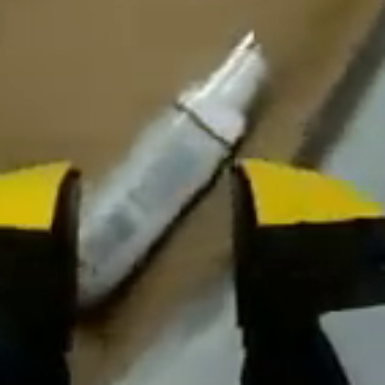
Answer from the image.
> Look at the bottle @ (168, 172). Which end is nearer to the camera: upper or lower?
the lower end
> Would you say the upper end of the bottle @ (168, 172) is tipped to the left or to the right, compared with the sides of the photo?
to the right
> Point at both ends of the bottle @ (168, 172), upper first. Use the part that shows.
(261, 41) and (68, 296)
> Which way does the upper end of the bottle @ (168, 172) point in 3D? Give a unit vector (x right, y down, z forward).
(0.57, -0.81, 0.16)
